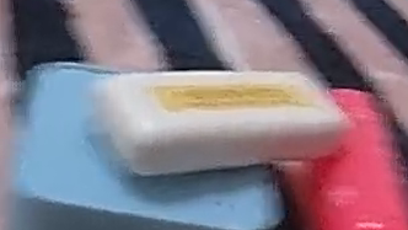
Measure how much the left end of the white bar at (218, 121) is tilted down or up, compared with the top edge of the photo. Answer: 1° down
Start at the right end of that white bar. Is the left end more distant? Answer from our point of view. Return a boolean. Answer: false
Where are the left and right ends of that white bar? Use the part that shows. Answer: (93, 124) and (343, 122)
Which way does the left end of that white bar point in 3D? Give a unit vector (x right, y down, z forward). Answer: (-0.86, 0.00, -0.51)
